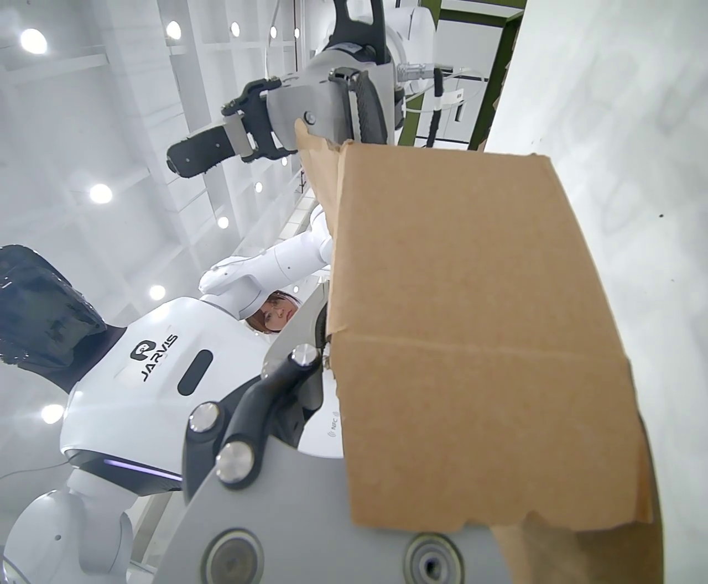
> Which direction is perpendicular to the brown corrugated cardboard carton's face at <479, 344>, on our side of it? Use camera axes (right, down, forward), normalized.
[0.02, -0.44, -0.90]
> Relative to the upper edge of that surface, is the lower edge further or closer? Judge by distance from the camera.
closer
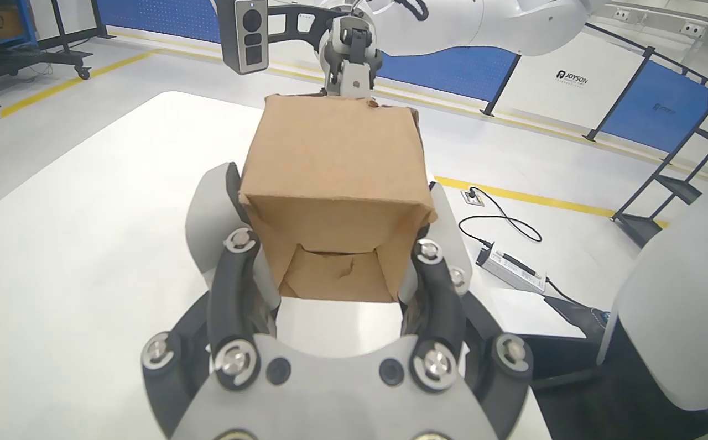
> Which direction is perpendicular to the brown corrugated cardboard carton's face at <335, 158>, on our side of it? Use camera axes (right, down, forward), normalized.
[0.11, -0.54, -0.83]
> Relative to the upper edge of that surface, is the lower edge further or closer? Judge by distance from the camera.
closer
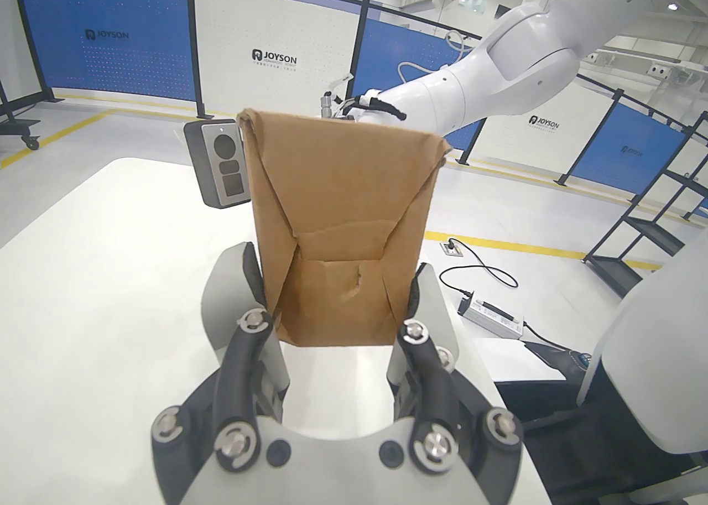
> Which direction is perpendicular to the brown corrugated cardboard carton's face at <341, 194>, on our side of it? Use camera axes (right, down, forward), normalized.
[0.12, 0.45, -0.89]
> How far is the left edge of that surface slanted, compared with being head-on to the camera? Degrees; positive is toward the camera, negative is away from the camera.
5
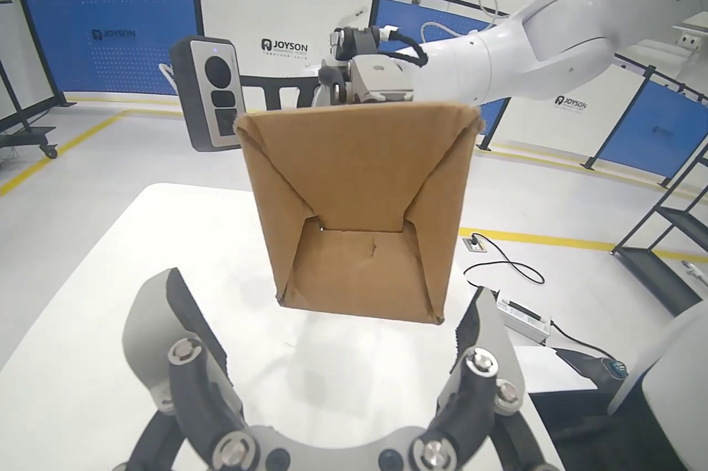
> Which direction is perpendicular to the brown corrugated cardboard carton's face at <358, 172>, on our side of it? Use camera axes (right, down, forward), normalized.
[-0.15, 0.69, -0.71]
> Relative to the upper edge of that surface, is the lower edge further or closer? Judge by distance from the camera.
further
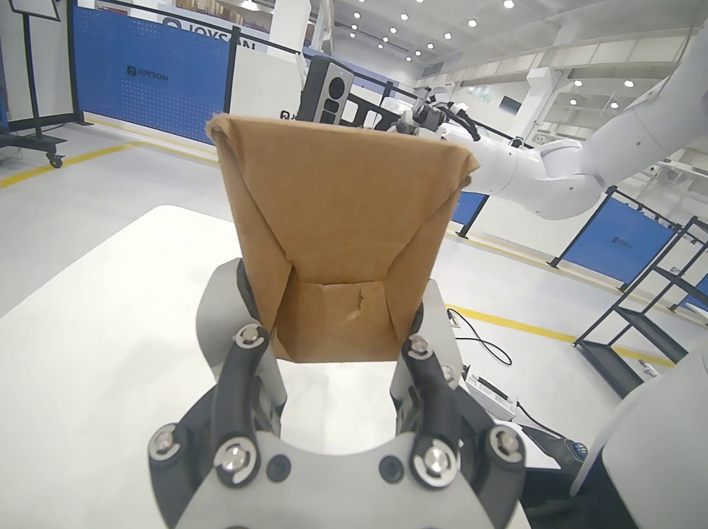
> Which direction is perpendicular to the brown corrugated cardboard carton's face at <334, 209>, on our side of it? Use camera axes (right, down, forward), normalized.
[0.07, 0.54, -0.84]
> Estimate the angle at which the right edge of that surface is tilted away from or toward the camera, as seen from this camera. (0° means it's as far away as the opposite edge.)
0°
